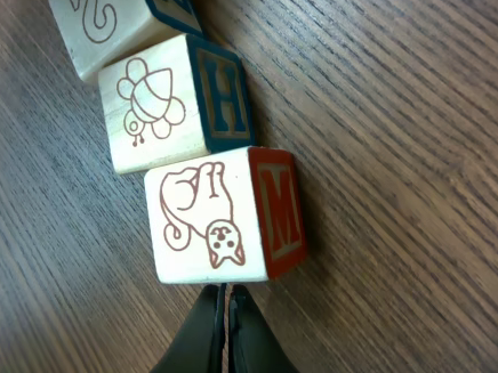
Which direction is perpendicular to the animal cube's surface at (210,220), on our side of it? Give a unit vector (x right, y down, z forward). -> (-0.38, 0.04, -0.92)
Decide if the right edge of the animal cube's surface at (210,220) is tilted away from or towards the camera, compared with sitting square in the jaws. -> towards
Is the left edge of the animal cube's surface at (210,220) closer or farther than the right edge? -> farther
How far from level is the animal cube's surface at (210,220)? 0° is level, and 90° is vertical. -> 5 degrees
